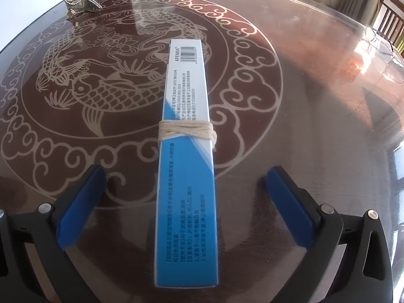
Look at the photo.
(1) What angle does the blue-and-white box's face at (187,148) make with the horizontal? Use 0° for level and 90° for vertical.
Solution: 4 deg
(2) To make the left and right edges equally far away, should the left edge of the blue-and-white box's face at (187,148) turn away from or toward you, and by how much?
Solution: turn it away from me by 1 deg
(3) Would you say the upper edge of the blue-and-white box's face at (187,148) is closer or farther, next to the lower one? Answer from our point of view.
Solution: farther
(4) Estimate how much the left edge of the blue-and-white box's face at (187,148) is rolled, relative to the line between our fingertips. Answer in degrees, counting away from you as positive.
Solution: 0
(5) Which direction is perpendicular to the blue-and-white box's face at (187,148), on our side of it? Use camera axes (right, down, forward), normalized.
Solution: (0.08, -0.47, -0.88)
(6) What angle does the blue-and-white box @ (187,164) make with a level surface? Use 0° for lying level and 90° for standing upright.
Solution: 6 deg
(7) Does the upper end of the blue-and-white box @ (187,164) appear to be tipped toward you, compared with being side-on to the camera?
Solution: no
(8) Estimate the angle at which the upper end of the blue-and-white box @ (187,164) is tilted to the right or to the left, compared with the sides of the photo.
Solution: left by 1 deg
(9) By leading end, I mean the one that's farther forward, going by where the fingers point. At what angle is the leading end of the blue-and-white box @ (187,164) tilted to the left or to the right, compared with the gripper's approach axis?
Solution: left by 1 deg
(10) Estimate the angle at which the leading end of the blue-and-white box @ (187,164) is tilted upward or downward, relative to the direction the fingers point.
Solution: up by 34 deg
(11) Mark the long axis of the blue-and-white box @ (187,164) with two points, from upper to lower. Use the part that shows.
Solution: (184,38) and (188,288)
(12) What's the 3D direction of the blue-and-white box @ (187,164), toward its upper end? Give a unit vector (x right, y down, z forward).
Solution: (-0.06, -0.87, 0.49)
